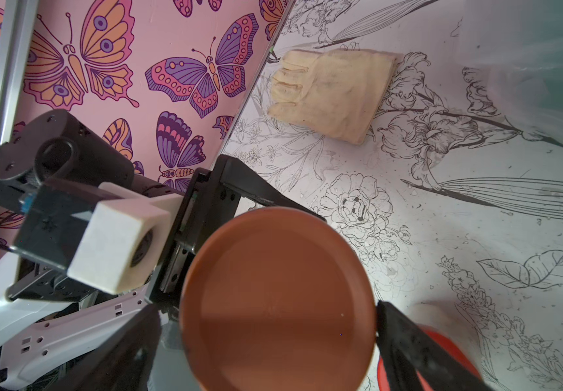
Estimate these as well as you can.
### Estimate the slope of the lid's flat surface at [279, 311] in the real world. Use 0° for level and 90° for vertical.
36°.

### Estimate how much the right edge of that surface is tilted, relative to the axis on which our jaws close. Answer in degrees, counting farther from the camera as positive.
-4

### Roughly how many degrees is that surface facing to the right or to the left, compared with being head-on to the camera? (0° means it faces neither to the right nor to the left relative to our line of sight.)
1° left.

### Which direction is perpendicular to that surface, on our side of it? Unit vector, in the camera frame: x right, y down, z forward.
x=0.00, y=-0.09, z=-1.00

